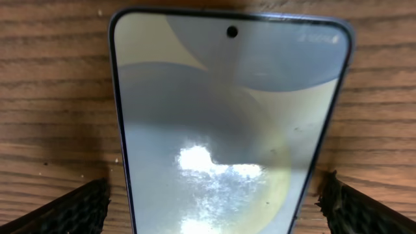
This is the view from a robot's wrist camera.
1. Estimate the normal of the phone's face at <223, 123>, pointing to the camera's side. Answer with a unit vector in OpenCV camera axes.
(-0.03, 0.44, -0.90)
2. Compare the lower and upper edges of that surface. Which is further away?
Lower
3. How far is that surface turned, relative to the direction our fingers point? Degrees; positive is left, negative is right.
1
